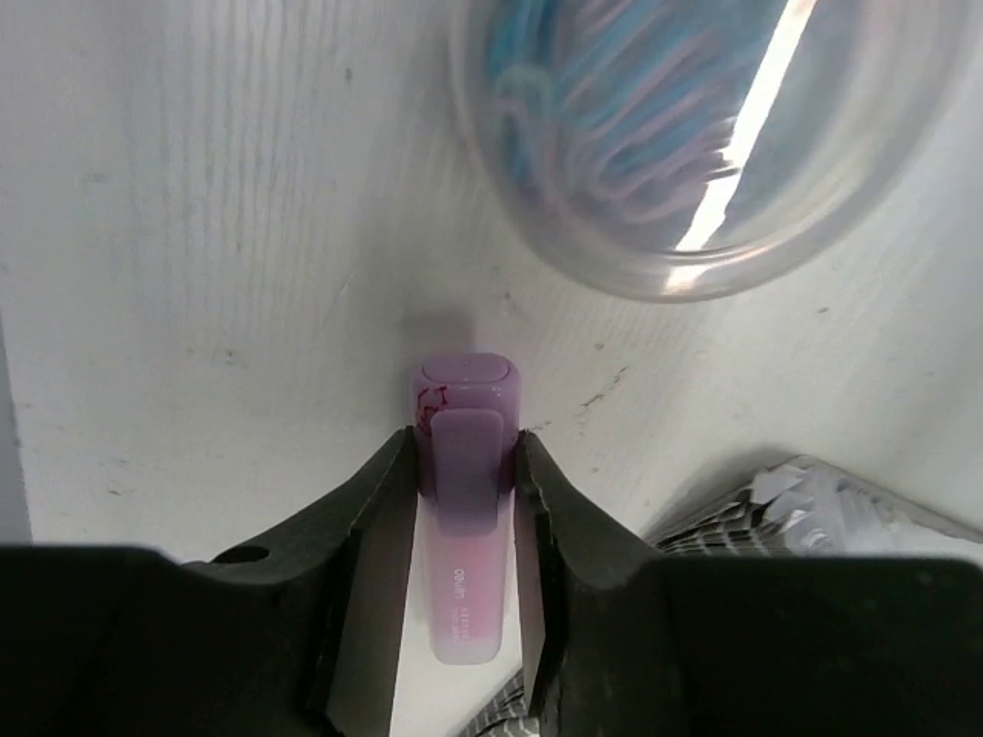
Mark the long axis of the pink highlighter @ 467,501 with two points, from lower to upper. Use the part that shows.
466,663 and 468,353
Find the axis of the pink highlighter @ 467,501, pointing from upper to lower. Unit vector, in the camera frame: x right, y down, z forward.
x=-0.03, y=0.86, z=0.51
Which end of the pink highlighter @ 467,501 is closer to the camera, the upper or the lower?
the upper end
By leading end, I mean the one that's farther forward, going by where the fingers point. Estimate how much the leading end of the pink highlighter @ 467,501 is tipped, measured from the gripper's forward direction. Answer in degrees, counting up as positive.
70
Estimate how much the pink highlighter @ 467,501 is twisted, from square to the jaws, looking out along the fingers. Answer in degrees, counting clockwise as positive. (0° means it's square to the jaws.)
1
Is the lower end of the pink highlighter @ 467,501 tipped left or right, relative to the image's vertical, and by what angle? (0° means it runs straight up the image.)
0 degrees
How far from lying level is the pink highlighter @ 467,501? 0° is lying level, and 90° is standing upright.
3 degrees
